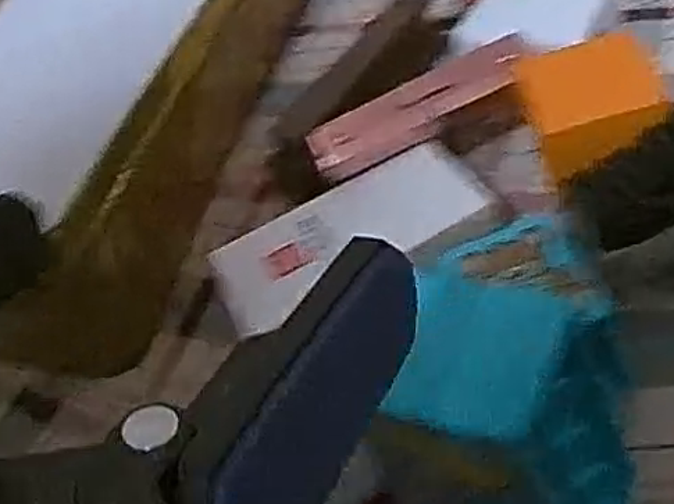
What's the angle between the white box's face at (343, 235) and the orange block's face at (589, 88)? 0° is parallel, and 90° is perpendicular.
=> 2 degrees
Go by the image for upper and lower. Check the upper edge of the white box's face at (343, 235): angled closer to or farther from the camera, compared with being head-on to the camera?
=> Farther
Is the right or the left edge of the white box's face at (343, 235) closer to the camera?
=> Right
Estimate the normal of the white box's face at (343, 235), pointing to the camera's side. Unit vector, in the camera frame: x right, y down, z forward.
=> (-0.36, -0.68, -0.64)
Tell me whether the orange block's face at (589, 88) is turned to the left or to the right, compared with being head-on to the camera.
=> Left
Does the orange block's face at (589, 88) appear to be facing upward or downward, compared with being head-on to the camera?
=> Up
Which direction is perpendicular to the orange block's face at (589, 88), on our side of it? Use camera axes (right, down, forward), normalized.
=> (-0.35, -0.66, -0.66)
